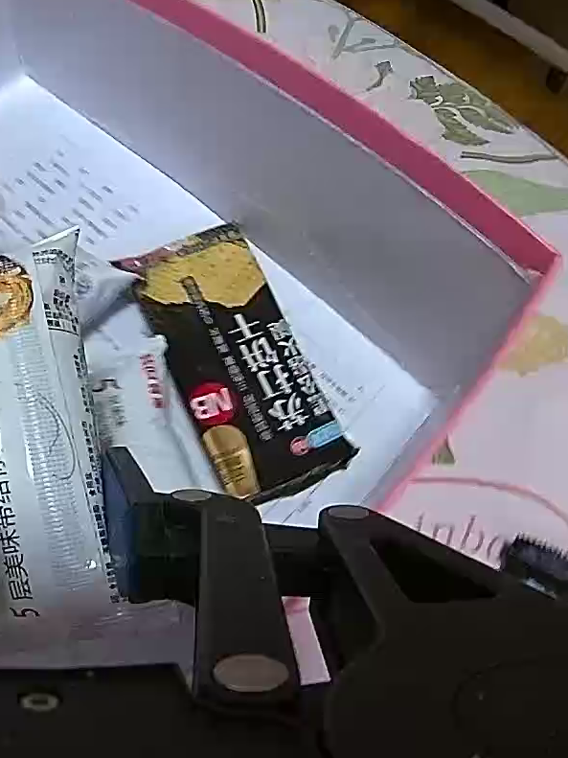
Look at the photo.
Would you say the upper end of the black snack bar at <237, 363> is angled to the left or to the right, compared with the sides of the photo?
left
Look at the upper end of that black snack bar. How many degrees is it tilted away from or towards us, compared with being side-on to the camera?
away by 29°
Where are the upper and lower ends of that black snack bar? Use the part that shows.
<177, 234> and <292, 494>
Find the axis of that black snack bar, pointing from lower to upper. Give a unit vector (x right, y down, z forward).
(-0.39, -0.81, 0.43)
